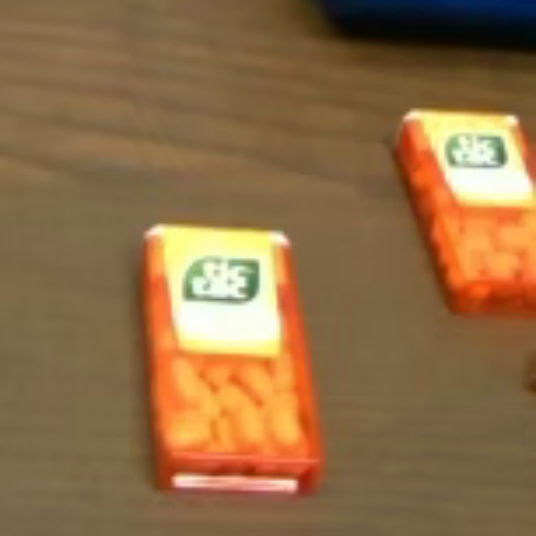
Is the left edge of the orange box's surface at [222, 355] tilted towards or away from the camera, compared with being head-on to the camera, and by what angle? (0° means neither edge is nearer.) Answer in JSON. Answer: {"direction": "towards", "degrees": 13}
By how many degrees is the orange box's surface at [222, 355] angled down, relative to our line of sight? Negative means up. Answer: -32
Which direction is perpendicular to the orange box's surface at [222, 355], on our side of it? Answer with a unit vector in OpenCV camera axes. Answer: (0.21, -0.57, -0.79)
